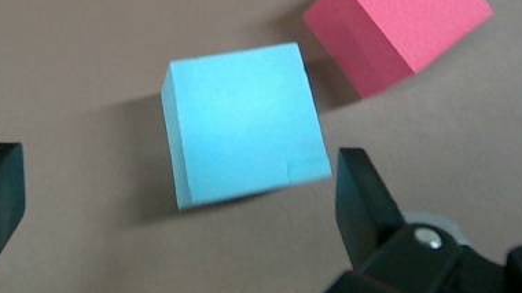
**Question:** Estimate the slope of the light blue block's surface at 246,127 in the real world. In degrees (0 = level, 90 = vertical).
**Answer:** 1°.

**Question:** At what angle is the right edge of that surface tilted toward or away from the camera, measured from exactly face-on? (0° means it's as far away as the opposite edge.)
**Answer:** 12° away from the camera.

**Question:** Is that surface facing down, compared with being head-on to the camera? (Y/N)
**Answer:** N

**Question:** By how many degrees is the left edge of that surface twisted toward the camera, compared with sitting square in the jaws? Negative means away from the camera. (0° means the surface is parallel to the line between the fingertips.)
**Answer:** 10

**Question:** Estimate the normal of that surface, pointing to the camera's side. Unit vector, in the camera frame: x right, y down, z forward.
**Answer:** x=0.24, y=-0.11, z=-0.97

